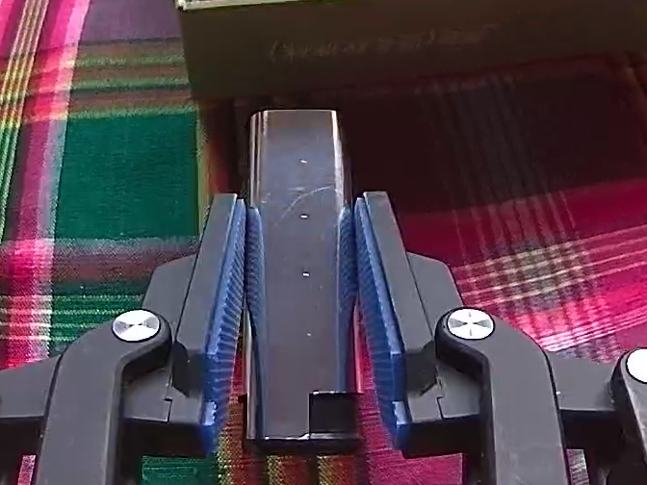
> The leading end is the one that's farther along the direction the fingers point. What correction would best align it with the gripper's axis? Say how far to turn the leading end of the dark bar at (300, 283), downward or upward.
turn it 30 deg down
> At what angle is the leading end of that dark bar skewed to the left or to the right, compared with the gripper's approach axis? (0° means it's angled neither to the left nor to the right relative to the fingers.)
1 deg left
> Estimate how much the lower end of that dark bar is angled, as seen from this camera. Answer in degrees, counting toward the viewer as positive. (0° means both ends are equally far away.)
25
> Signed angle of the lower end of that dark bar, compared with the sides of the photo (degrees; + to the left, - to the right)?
-2
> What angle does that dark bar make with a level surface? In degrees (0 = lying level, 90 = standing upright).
5 deg
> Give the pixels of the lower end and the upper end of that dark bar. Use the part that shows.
(305, 454) and (295, 109)
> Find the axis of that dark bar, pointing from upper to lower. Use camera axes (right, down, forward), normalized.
x=0.05, y=0.89, z=-0.45
